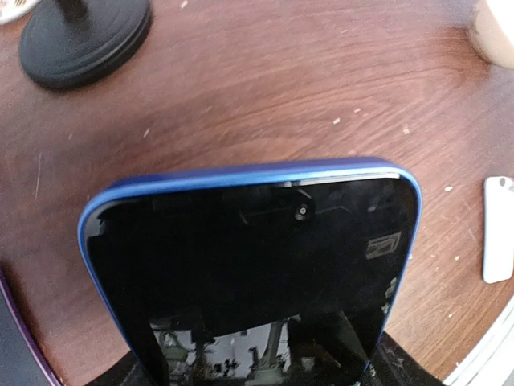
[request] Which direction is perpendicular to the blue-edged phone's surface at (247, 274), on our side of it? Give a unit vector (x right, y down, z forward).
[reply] (0.09, 0.33, -0.94)
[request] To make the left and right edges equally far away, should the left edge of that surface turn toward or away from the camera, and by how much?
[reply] turn it away from the camera by 4°
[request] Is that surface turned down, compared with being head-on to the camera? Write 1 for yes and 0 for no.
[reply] 1
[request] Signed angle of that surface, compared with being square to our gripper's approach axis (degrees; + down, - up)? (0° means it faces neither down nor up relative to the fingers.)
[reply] -3
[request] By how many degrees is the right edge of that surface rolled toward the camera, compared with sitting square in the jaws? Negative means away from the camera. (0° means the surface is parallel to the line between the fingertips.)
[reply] -7
